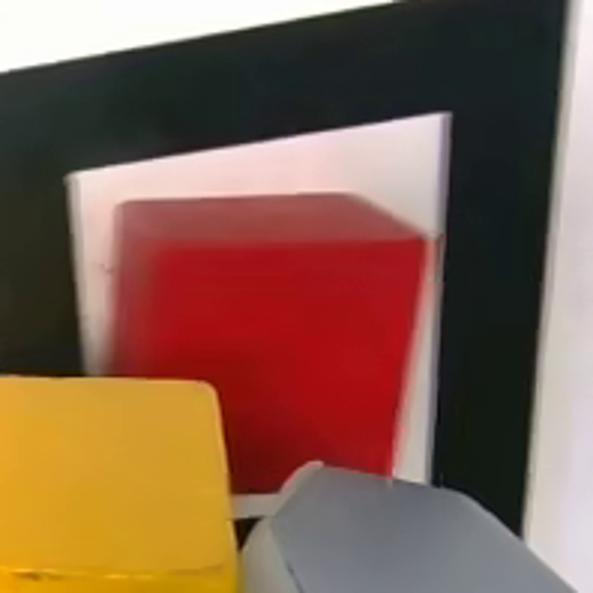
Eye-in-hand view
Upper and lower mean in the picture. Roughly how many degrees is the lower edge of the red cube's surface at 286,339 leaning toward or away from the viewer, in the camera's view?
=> Away by 18 degrees
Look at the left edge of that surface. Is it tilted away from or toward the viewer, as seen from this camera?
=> Toward
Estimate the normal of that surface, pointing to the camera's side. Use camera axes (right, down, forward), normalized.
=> x=0.21, y=0.27, z=-0.94
